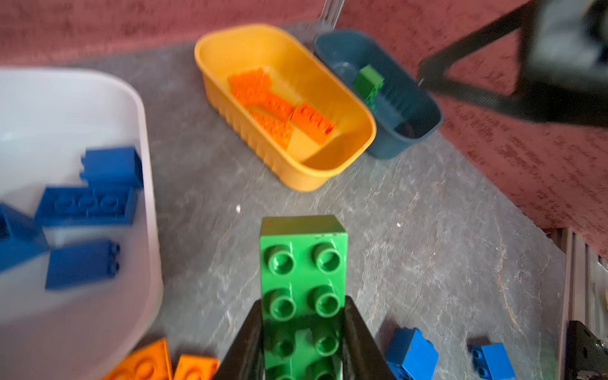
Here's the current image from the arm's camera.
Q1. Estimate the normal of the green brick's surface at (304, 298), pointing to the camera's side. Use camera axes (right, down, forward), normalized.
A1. x=0.10, y=0.17, z=-0.98

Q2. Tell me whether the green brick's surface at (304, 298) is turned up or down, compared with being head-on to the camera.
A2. Down

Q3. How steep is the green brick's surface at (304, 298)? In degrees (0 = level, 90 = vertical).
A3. 40 degrees

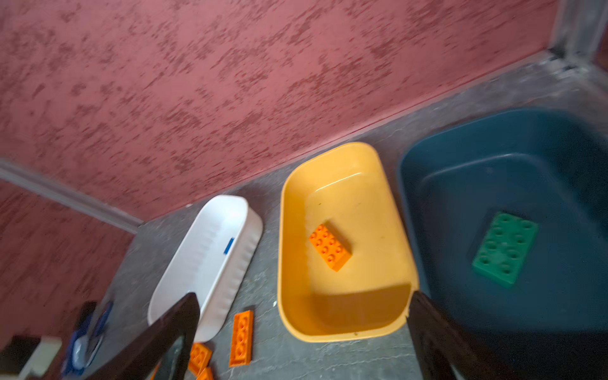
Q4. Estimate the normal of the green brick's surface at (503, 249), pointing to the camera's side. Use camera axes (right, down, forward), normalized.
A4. x=-0.50, y=-0.54, z=-0.67

